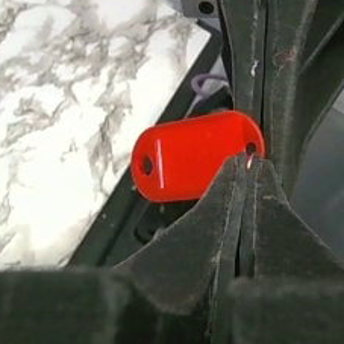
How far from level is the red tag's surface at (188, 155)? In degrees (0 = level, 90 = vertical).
68°.
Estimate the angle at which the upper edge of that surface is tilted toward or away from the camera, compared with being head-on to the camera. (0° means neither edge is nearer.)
Toward the camera by 12°.
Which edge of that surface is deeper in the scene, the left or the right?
The left edge.
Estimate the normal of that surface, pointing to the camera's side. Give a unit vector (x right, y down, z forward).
[-0.47, 0.22, -0.86]
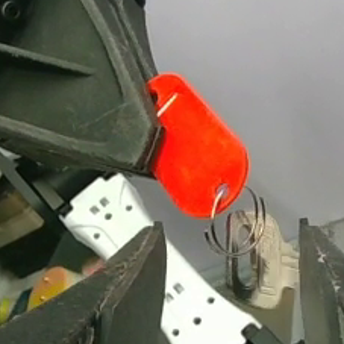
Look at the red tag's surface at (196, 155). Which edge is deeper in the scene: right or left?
The left edge.
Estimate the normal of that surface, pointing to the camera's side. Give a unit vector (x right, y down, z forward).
[-0.60, -0.32, -0.73]
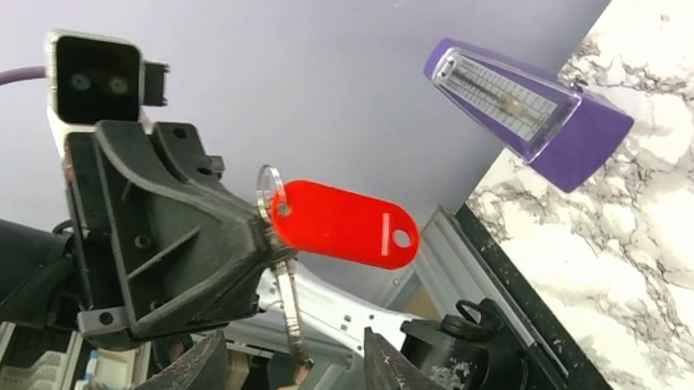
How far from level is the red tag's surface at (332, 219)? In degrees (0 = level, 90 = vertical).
61°.
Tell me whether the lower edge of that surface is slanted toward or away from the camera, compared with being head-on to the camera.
Toward the camera.
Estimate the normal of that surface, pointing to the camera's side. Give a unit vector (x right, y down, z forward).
[0.03, -0.43, -0.90]
